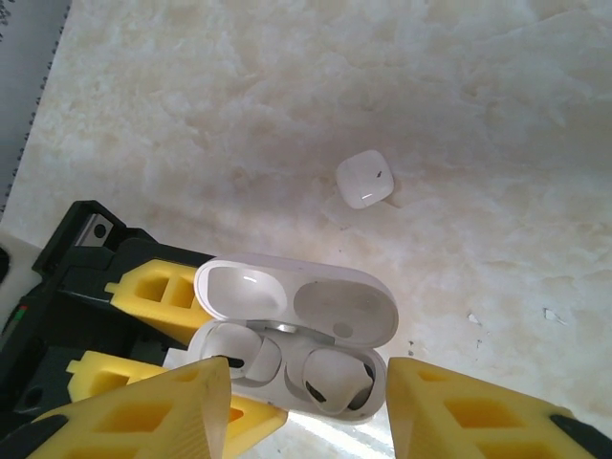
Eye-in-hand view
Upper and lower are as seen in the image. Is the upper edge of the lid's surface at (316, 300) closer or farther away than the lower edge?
closer
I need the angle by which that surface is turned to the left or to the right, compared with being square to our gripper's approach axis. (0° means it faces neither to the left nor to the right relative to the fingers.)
to the left by 16°
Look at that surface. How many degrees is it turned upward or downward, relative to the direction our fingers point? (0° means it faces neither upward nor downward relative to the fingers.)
upward by 2°
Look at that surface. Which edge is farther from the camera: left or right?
the left edge
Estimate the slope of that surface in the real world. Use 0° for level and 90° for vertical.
31°
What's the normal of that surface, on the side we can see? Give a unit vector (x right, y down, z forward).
x=-0.27, y=0.38, z=-0.89
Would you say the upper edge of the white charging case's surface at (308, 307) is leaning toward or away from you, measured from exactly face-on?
toward me
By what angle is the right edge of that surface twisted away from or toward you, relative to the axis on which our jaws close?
toward me by 15°
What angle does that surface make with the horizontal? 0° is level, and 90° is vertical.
29°
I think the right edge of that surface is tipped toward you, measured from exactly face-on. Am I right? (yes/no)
yes
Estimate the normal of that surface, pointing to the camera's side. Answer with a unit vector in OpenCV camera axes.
x=-0.26, y=0.35, z=-0.90
